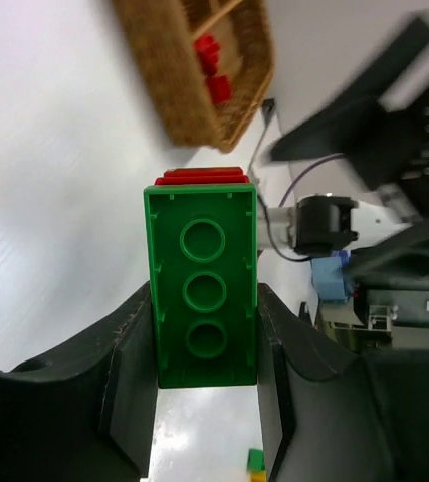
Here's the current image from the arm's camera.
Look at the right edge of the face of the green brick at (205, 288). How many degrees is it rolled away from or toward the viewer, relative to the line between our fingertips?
Toward the viewer by 1°.

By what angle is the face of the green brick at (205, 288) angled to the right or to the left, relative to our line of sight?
To the left by 4°.

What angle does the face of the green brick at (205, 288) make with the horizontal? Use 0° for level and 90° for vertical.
68°.

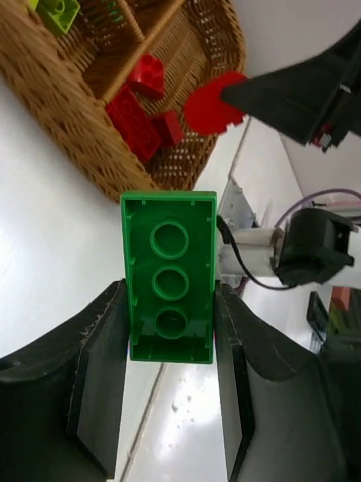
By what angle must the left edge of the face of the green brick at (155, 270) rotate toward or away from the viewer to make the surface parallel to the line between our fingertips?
Turn it toward the viewer by 5°.

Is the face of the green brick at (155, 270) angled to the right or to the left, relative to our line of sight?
To the left.

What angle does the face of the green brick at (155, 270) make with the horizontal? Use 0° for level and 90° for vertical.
62°.

